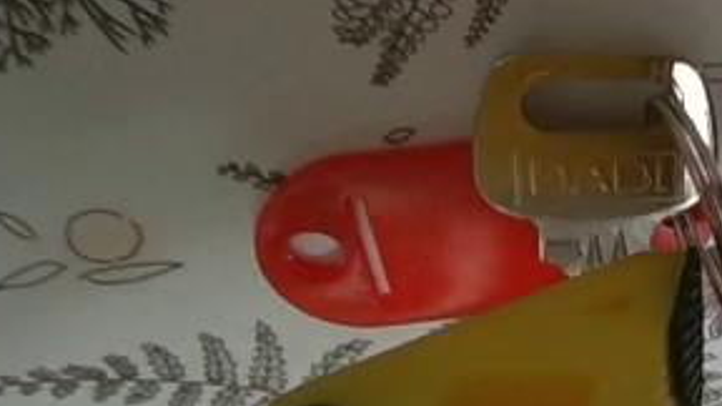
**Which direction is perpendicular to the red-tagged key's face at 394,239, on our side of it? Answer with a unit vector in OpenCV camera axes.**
(-0.26, 0.58, -0.77)

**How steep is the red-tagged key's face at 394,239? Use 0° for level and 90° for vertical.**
4°

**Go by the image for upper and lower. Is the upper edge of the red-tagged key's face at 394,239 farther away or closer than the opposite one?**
Closer

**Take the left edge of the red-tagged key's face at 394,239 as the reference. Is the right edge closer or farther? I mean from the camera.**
Closer

